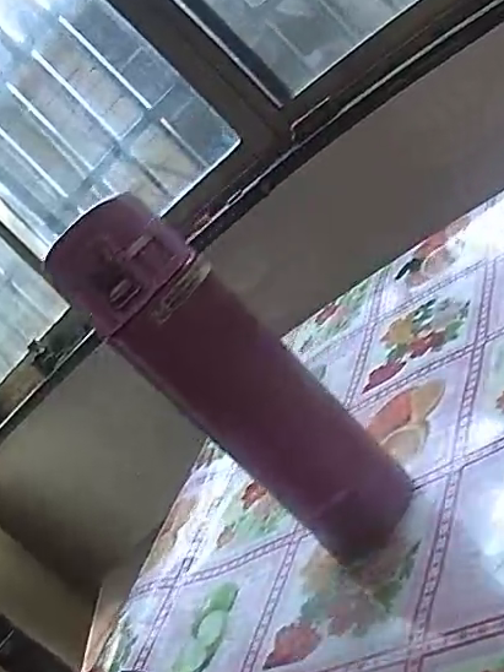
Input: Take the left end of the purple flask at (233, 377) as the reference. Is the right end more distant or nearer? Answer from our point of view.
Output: more distant
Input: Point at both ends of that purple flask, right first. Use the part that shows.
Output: (391, 535) and (77, 220)
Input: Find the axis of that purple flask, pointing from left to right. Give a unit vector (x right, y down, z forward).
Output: [0.68, 0.70, 0.22]
